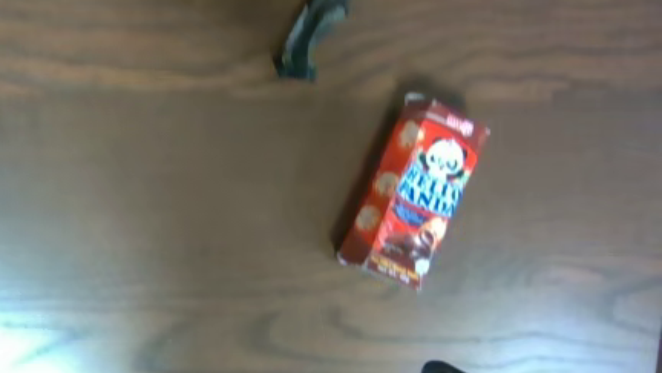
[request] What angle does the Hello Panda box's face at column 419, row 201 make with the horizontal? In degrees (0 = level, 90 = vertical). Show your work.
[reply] Normal (right, down, forward): x=0.36, y=0.01, z=-0.93
Up: x=0.52, y=0.06, z=-0.85
Result: 11 deg
